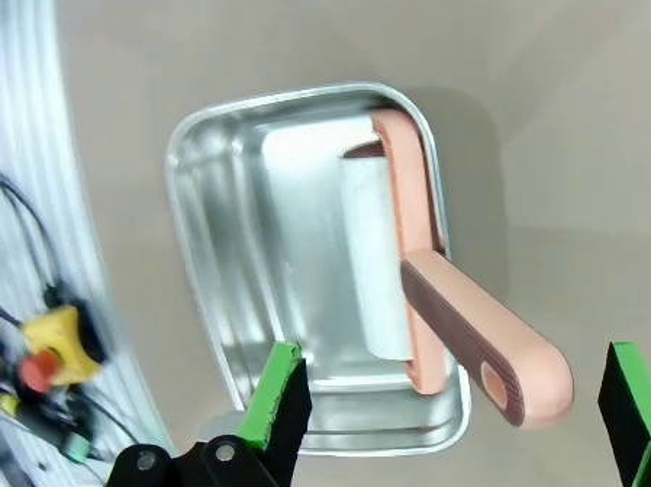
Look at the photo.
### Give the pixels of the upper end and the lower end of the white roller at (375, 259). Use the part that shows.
(362, 156) and (390, 362)

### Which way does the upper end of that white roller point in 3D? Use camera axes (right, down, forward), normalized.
(-0.15, -0.95, -0.27)

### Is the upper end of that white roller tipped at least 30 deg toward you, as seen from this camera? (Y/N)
N

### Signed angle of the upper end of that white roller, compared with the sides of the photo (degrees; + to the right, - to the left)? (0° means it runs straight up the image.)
-8

